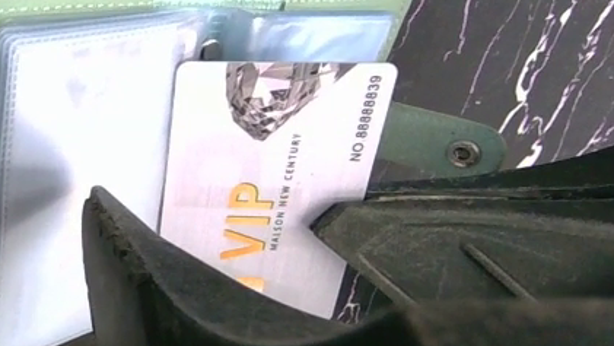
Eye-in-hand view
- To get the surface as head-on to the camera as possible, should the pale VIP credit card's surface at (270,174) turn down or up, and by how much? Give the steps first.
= Normal (right, down, forward): [0.31, 0.50, -0.81]
Result: turn it 32 deg up
